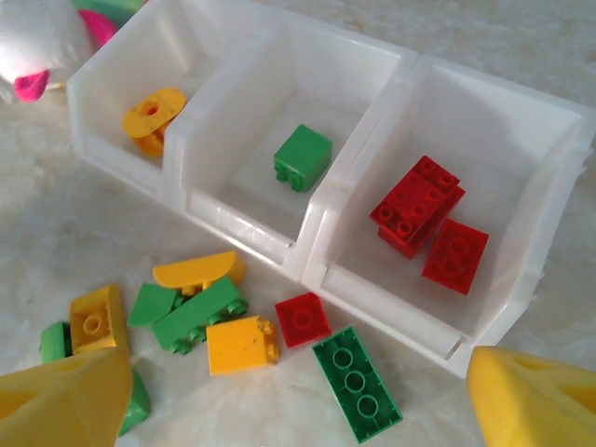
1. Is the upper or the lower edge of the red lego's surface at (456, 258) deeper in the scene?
upper
